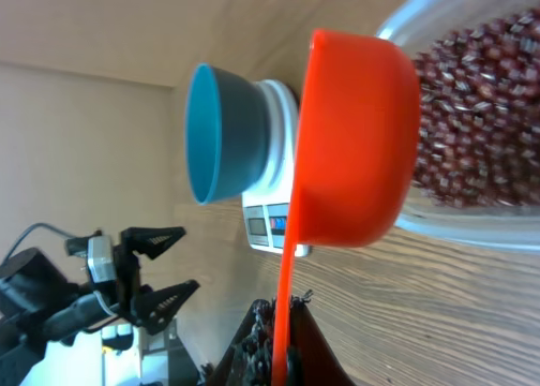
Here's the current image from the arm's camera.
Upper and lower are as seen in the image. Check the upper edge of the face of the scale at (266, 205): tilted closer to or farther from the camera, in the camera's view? Closer
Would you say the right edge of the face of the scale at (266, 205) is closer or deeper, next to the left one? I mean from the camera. Closer
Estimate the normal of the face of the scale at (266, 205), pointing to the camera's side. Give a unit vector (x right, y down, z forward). x=-0.89, y=0.14, z=-0.43
